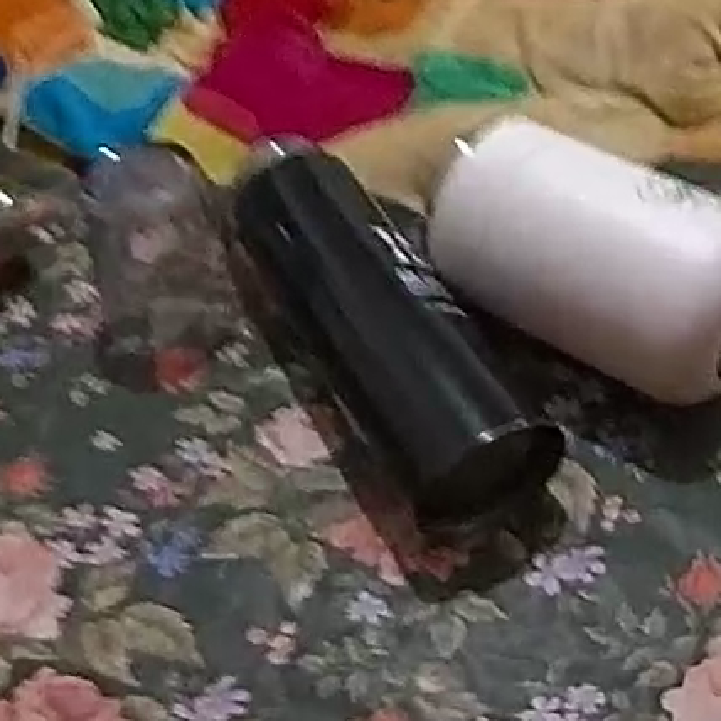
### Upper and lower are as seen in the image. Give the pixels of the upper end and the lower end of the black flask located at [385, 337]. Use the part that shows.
[264, 158] and [510, 511]

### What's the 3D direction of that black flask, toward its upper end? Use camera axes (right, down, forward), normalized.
(-0.42, -0.66, 0.63)

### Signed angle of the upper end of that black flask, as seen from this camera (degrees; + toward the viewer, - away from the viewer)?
-41

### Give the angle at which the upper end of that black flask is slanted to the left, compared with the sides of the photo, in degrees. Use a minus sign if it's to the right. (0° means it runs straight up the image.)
35

